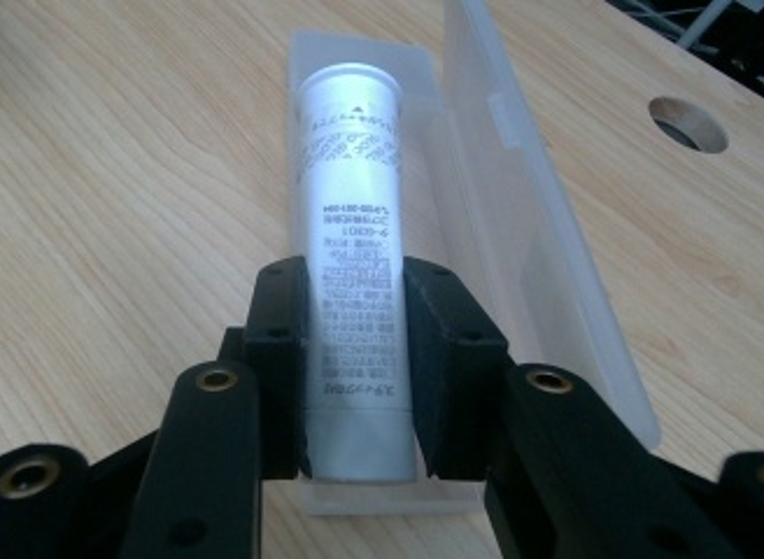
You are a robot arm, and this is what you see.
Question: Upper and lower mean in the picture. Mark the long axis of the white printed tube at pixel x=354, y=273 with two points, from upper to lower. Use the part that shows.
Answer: x=346, y=64 and x=361, y=481

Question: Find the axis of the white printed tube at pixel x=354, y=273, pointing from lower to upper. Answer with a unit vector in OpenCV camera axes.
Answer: x=-0.05, y=-0.95, z=0.30

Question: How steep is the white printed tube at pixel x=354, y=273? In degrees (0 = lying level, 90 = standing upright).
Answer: 15 degrees.

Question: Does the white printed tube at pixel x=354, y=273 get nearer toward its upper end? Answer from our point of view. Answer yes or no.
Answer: No.

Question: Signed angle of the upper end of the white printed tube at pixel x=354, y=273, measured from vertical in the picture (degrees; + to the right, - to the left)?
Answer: -2

